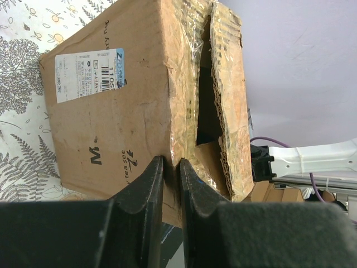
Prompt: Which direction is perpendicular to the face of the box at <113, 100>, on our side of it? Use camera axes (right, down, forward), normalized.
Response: x=-0.65, y=0.13, z=-0.75

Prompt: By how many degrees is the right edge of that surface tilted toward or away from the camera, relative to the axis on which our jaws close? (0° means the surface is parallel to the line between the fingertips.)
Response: toward the camera by 41°

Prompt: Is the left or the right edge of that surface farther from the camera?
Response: the left edge

